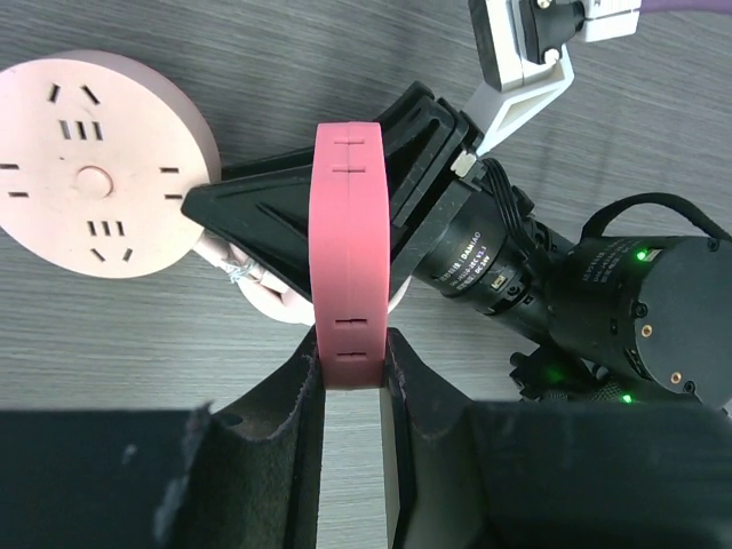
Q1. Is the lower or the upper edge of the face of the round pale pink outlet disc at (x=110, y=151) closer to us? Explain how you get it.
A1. Normal (right, down, forward): (0.13, 0.50, -0.85)
Result: upper

